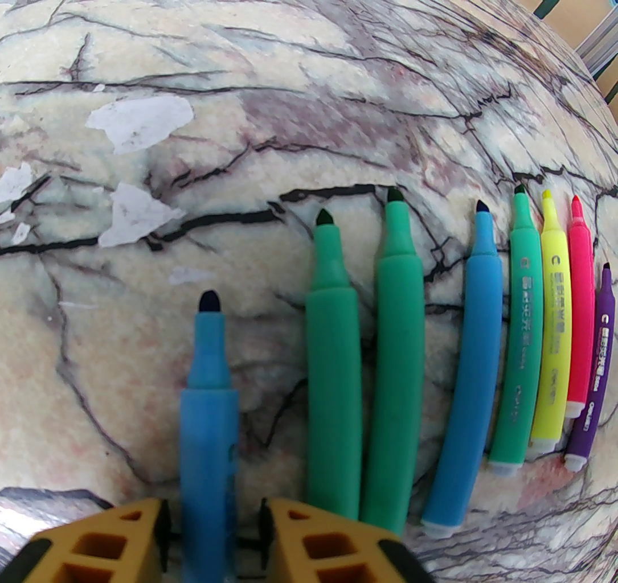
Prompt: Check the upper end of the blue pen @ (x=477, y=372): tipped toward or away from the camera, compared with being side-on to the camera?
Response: away

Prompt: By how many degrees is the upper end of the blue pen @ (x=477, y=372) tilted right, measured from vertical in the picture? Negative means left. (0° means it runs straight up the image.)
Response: 8

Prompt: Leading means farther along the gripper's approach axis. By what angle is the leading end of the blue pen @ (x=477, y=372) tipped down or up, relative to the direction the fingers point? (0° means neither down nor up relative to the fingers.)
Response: up by 49 degrees

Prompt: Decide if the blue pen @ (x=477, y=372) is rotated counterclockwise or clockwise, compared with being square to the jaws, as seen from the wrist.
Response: clockwise

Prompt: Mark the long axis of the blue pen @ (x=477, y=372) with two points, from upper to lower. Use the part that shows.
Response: (x=481, y=200) and (x=435, y=537)

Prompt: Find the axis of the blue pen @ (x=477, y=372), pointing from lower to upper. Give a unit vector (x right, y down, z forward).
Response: [0.18, -0.94, 0.28]

